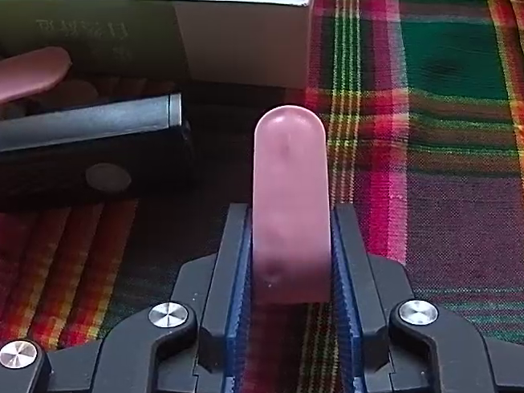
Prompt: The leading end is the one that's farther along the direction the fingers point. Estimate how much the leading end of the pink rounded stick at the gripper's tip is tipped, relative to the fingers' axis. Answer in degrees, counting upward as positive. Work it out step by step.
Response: Ends: upper (291, 106); lower (292, 303)
Axis, lower to upper (right, down, forward): [0.02, -0.96, 0.27]
Fingers: [0.04, -0.45, 0.89]
Result: 48

